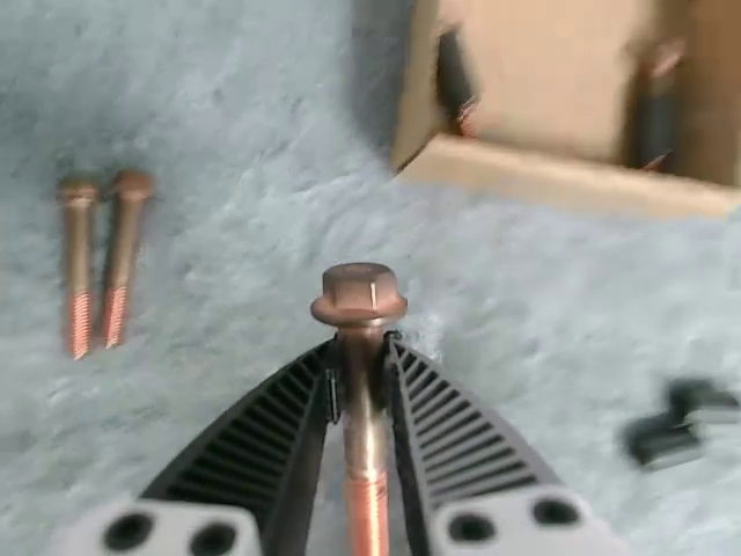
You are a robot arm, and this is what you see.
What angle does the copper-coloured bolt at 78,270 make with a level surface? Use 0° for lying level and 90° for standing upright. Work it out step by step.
Ends: upper 77,180; lower 79,359
Axis, lower to upper (right, down, forward): (0.01, -1.00, -0.05)
Up: (0.20, -0.02, -0.98)
Result: 4 degrees.
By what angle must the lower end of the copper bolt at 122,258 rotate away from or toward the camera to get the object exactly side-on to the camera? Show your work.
Ends: lower 110,348; upper 134,170
Axis, upper to lower (right, down, forward): (-0.15, 0.99, 0.04)
Result: Turn it 4 degrees toward the camera.
